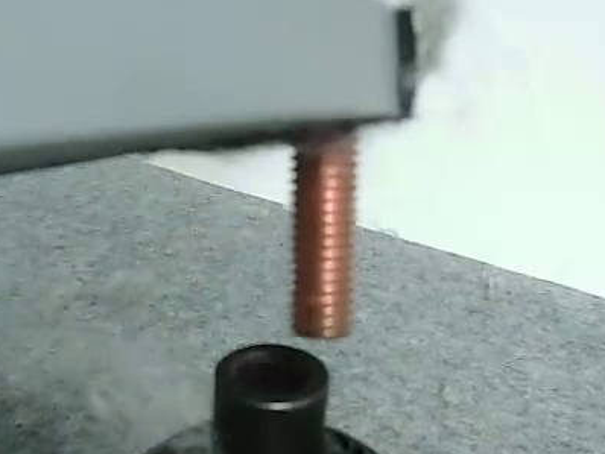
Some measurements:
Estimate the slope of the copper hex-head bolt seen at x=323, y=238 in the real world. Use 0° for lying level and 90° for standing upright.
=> 75°
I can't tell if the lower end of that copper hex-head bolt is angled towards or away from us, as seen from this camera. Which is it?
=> away
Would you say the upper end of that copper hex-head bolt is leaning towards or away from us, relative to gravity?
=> away
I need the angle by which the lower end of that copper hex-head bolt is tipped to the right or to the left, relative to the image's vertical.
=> 0°
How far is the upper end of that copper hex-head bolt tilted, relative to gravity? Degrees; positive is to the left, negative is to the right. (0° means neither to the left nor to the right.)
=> 7
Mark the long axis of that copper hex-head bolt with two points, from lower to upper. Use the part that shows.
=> x=324, y=337 and x=323, y=134
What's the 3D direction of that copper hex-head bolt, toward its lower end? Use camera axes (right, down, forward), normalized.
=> (0.02, 0.98, 0.19)
